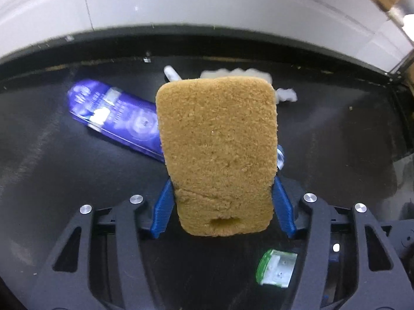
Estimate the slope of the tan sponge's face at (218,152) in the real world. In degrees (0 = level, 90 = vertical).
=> 38 deg
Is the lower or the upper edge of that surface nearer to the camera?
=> the upper edge
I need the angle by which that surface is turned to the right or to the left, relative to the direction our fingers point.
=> 1 deg to the right
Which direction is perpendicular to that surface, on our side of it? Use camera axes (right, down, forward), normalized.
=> [-0.05, 0.36, -0.93]
